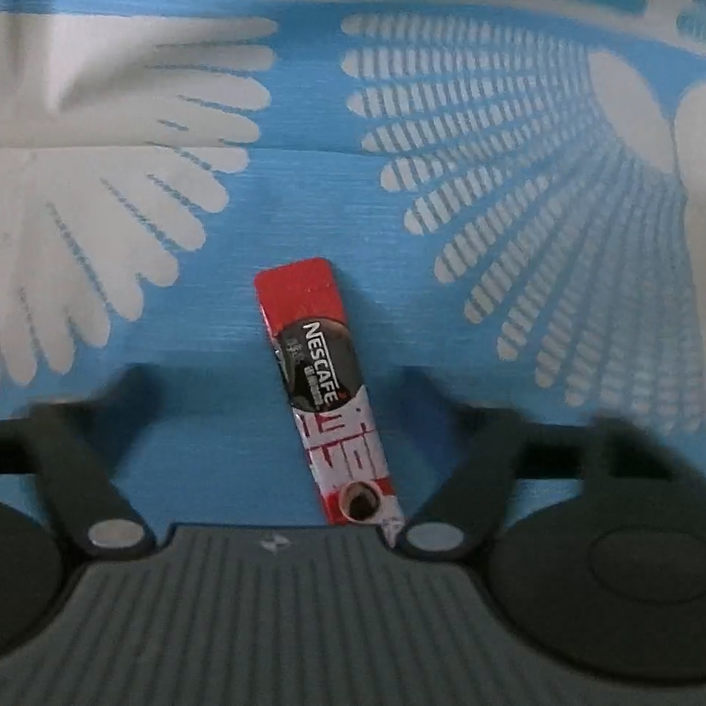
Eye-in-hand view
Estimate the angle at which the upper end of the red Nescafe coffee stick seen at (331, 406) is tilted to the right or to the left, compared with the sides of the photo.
18 degrees left
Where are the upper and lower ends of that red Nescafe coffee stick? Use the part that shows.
(285, 264) and (376, 548)
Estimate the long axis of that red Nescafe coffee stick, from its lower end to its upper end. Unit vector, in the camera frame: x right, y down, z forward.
[-0.31, -0.95, 0.03]
